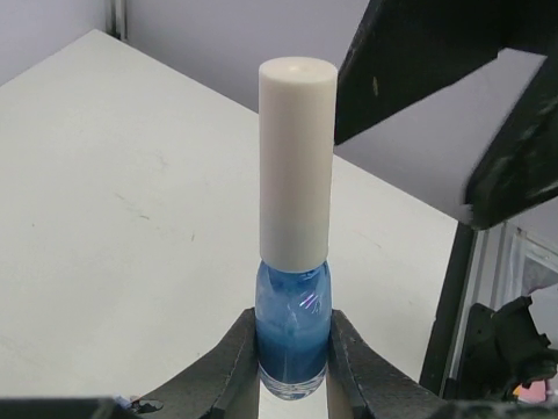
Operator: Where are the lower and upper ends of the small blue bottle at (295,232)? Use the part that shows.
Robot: (294,398) and (296,57)
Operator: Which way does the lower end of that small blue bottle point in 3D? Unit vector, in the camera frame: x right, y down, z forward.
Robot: [0.01, 0.89, 0.46]
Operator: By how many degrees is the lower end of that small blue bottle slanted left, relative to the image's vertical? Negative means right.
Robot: 0
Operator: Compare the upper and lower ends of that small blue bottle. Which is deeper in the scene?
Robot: The lower end.
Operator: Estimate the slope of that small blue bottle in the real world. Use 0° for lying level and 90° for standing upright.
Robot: 63°.
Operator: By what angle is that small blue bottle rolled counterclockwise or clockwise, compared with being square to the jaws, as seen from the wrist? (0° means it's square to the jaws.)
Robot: 1° clockwise.
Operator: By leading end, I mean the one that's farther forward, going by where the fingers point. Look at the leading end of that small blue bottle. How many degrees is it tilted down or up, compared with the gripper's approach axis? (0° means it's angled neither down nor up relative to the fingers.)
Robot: 74° up.
